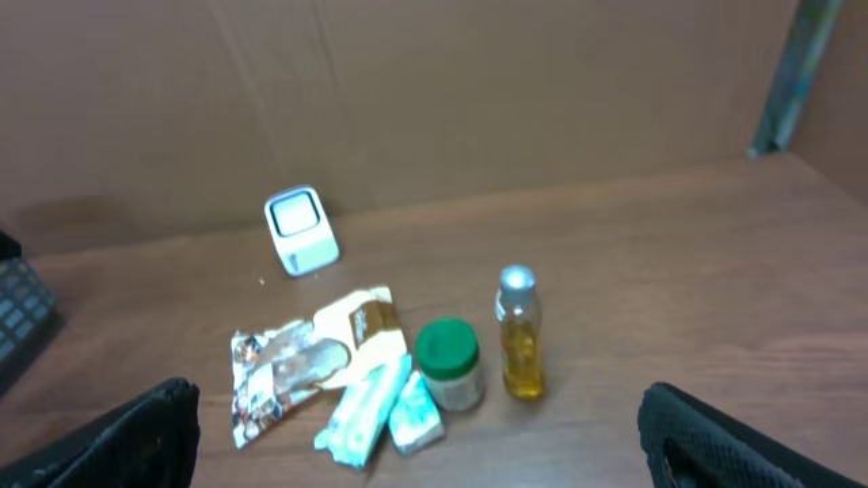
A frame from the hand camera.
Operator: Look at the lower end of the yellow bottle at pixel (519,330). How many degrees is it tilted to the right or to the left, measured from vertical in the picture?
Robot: 4° right.
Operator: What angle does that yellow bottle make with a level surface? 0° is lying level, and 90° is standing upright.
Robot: 83°.
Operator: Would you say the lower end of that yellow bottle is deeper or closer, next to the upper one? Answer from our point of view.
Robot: Deeper.
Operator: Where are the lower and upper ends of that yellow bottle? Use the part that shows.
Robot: (524,399) and (515,264)
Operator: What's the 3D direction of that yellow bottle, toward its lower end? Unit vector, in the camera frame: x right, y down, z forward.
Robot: [0.15, 0.84, 0.53]
